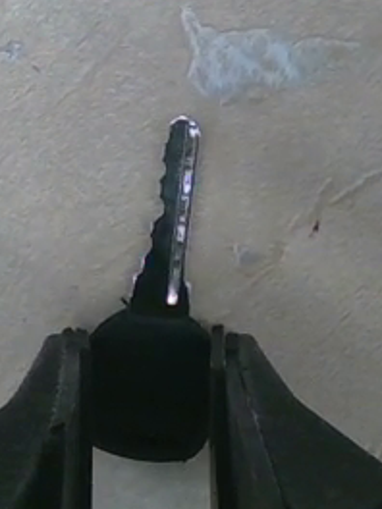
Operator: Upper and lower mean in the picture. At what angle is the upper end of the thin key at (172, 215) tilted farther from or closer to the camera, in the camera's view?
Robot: 8 degrees closer.
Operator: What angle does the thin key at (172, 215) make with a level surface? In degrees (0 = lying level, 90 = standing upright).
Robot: 4 degrees.
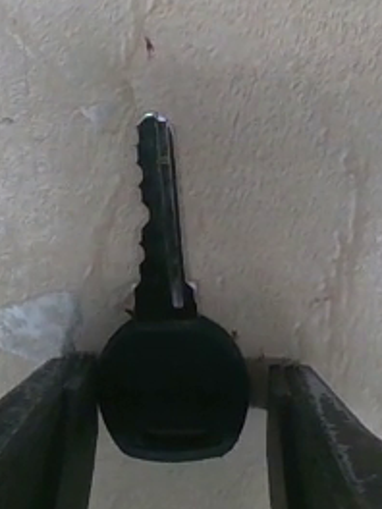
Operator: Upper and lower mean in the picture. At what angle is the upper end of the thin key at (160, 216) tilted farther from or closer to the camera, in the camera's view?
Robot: 18 degrees closer.
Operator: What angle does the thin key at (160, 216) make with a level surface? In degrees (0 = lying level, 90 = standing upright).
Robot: 4 degrees.
